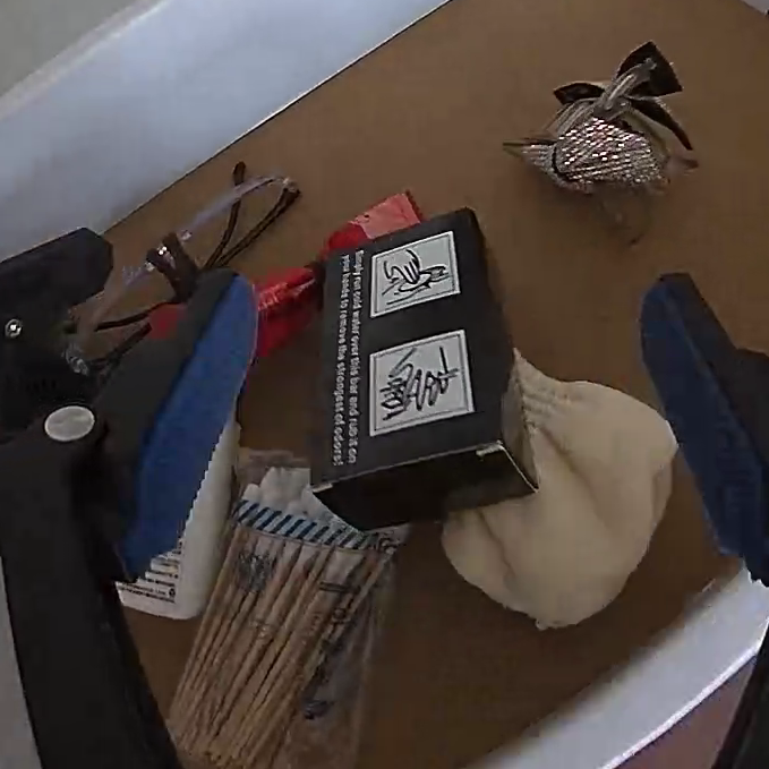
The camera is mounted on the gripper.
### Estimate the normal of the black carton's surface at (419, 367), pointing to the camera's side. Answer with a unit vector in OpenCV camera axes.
x=-0.38, y=-0.55, z=-0.74

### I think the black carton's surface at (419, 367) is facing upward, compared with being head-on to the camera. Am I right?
Yep

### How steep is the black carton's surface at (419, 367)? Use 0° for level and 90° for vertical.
18 degrees

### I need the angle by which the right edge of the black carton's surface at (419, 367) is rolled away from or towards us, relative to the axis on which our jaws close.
19 degrees towards

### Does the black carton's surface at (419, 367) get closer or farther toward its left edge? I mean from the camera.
Farther

